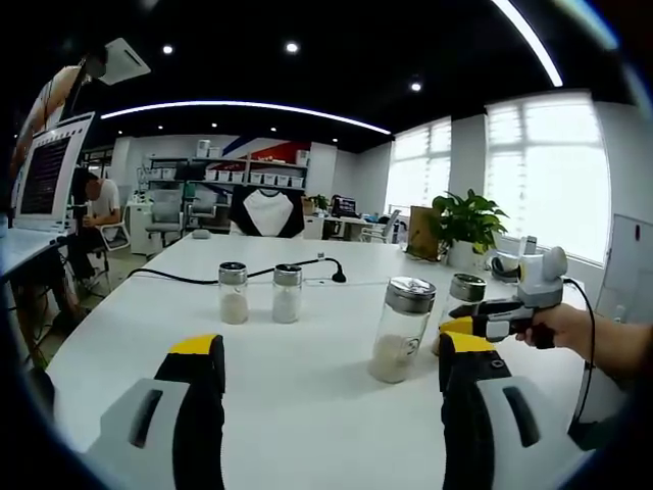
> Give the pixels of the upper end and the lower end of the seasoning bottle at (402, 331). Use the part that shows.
(416, 278) and (385, 382)
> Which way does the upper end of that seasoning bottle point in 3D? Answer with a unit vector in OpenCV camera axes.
(0.12, -0.98, -0.16)
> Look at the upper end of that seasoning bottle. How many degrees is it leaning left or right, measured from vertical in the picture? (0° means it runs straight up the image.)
17 degrees right
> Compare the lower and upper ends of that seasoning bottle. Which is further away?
lower
